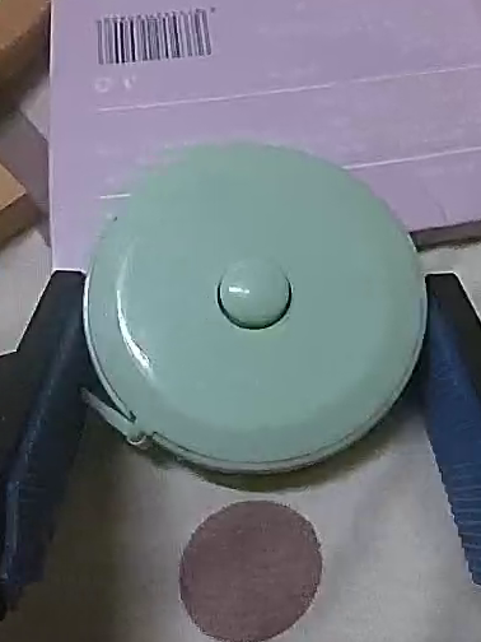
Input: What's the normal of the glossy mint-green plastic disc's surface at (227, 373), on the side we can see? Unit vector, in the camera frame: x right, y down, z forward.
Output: (-0.02, -0.30, -0.95)
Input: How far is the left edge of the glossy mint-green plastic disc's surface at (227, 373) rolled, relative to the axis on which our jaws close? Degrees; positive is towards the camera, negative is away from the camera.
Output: 0
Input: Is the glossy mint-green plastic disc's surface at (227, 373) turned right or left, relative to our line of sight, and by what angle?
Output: 2° left
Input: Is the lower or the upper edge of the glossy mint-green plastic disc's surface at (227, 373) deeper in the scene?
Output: Upper
